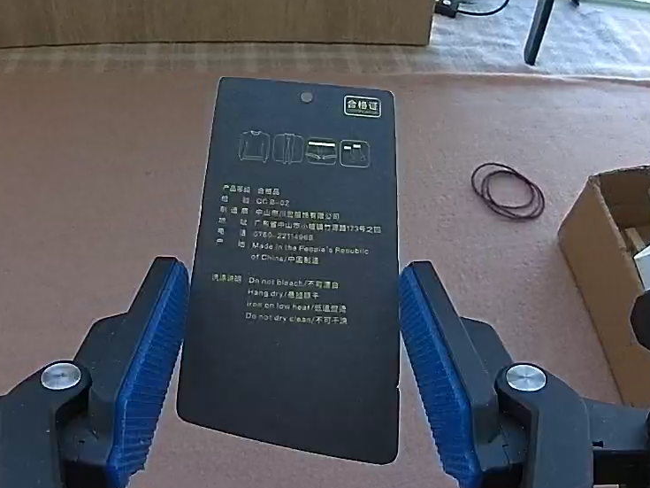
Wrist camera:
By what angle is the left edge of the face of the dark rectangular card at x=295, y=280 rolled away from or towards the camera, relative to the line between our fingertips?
Away by 1°.

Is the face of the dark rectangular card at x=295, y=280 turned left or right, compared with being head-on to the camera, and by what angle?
0°.

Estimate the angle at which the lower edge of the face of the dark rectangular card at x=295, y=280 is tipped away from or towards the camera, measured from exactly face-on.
Towards by 15°.

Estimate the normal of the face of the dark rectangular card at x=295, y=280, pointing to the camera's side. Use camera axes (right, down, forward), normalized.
x=0.05, y=-0.33, z=-0.94

